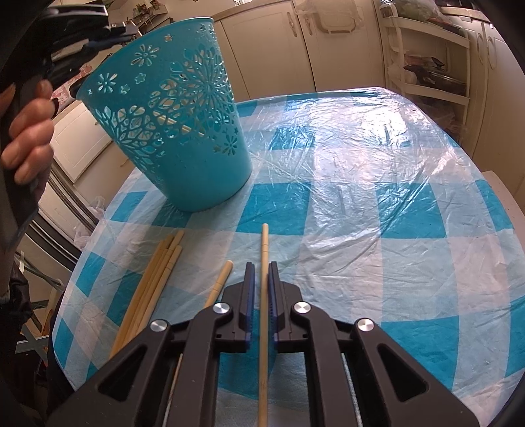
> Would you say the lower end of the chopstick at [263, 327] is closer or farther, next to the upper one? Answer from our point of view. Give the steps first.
Ends: lower [262, 426]; upper [264, 223]
Axis, upper to lower (right, down, forward): (-0.01, 0.76, -0.65)
Result: closer
